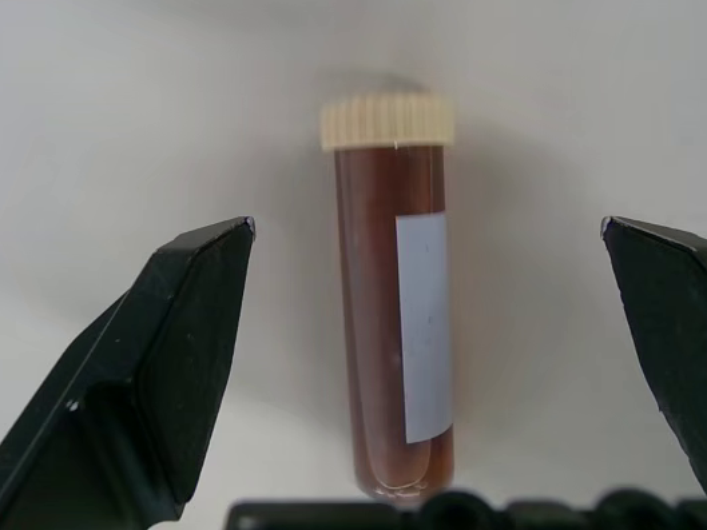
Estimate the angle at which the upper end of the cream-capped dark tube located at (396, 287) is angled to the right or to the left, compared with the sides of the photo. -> 4 degrees to the left
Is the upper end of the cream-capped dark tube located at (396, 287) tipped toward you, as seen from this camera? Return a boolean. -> true
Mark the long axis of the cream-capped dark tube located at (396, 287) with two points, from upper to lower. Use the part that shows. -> (382, 93) and (412, 501)
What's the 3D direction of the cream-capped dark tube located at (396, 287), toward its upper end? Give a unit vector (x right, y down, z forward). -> [-0.08, -0.98, -0.20]
